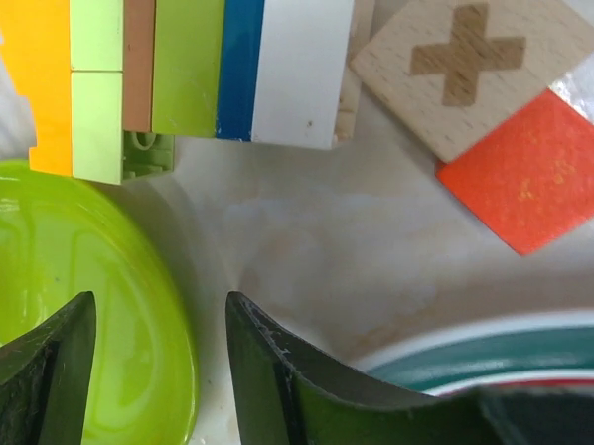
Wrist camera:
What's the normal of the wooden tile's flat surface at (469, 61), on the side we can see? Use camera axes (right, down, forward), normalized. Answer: [-0.22, 0.20, -0.95]
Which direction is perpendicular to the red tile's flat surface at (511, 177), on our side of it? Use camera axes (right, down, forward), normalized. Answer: [-0.22, 0.32, -0.92]
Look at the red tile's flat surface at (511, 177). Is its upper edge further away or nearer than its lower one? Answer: nearer
